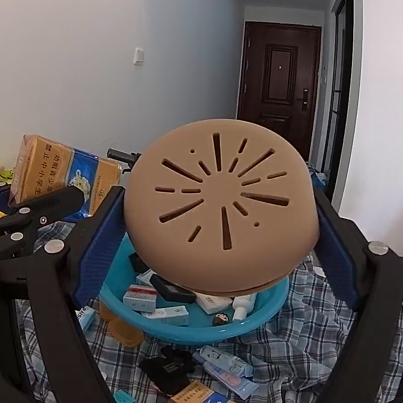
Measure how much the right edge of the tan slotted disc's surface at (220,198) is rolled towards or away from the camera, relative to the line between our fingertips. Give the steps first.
Normal (right, down, forward): x=-0.16, y=-0.49, z=-0.86
Line between the fingertips: x=1.00, y=0.01, z=-0.04
Result: 8 degrees towards the camera.
